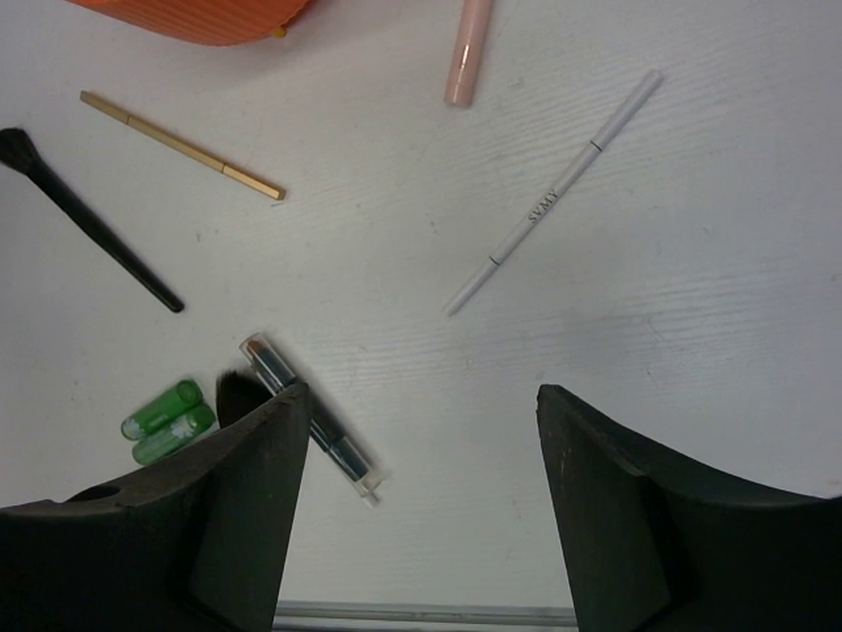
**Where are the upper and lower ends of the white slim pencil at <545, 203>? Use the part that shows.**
<661, 73> and <446, 314>

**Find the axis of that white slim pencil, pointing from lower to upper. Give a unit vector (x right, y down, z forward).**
[0.61, -0.70, -0.37]

